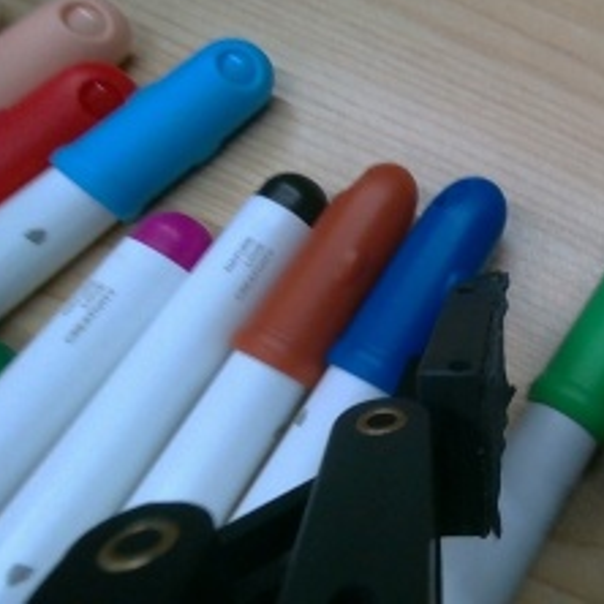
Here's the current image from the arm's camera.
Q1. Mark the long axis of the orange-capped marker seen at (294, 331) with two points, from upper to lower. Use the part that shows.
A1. (400, 167) and (169, 525)

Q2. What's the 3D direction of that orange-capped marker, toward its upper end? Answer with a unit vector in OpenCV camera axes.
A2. [0.52, -0.85, 0.12]

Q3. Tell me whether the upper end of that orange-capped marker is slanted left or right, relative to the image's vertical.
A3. right

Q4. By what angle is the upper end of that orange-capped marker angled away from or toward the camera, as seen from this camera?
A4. away from the camera by 5°

